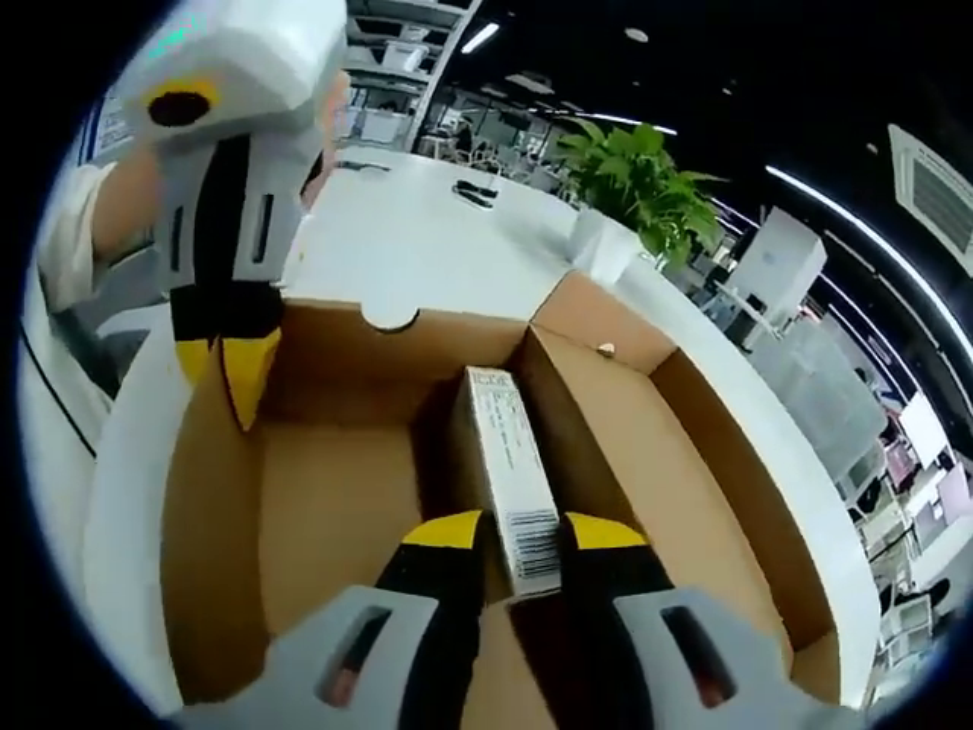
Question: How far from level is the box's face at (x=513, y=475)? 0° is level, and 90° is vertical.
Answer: 5 deg

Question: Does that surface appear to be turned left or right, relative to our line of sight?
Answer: right

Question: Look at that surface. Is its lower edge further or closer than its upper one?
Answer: closer

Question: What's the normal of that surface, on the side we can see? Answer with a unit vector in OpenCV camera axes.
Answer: [0.25, -0.72, -0.65]

